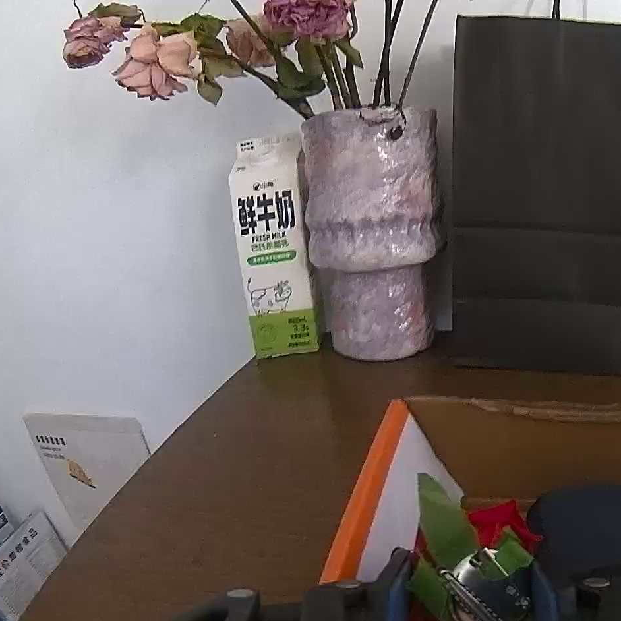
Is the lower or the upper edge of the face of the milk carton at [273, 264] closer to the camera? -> Upper
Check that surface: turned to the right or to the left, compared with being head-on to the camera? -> Left
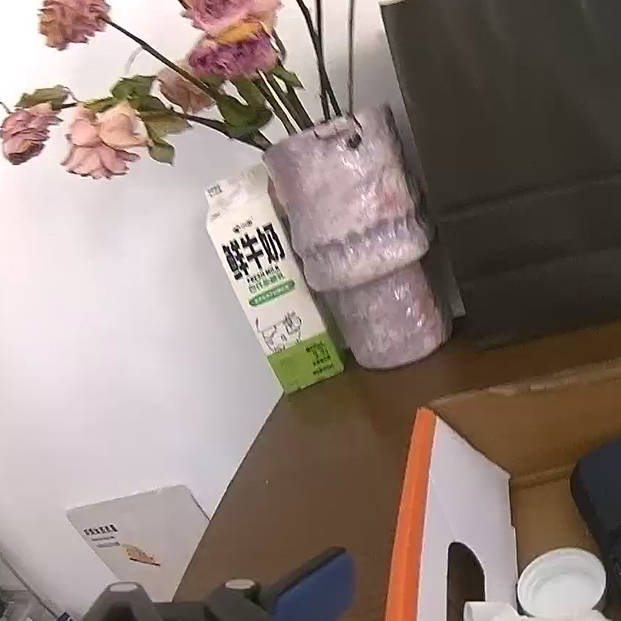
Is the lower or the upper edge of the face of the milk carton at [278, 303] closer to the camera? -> Upper
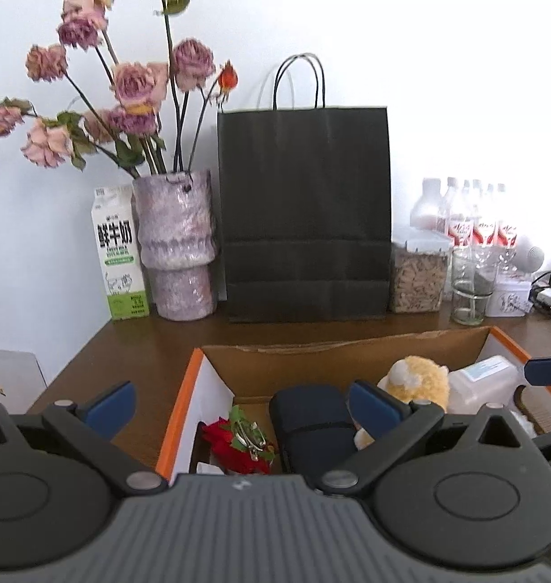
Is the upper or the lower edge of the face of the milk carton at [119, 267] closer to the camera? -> Upper
